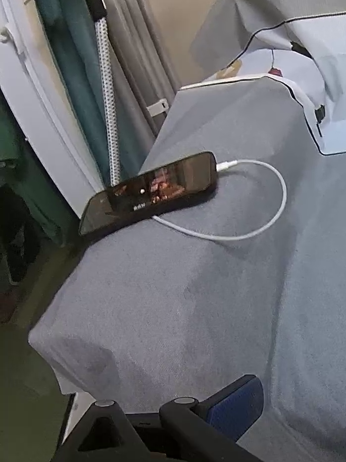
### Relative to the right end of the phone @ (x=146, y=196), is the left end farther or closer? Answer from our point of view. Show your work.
Ends: left (x=77, y=225); right (x=218, y=172)
Axis, right to left (right, down, forward): (-0.92, 0.28, 0.28)
Result: Farther

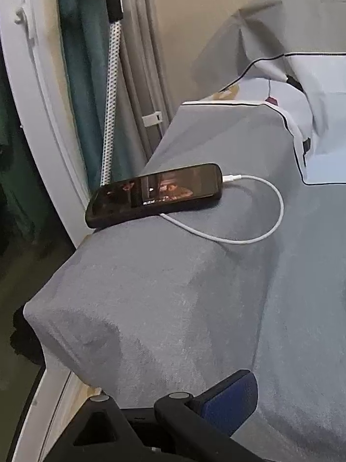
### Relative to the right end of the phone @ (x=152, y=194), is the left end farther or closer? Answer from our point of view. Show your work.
Ends: left (x=84, y=211); right (x=223, y=181)
Axis, right to left (right, down, forward): (-0.97, 0.17, 0.15)
Result: Farther

